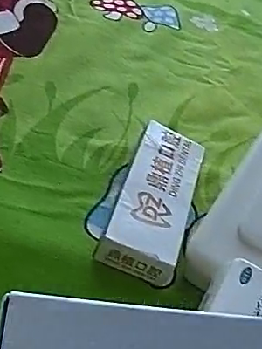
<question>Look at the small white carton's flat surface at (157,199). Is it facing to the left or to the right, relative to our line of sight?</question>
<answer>Right.</answer>
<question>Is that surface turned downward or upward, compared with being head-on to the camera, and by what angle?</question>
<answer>42° up.</answer>
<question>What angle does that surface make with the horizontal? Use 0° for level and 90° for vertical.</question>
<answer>5°.</answer>
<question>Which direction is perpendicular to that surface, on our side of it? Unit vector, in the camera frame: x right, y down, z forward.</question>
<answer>(0.31, -0.65, -0.69)</answer>
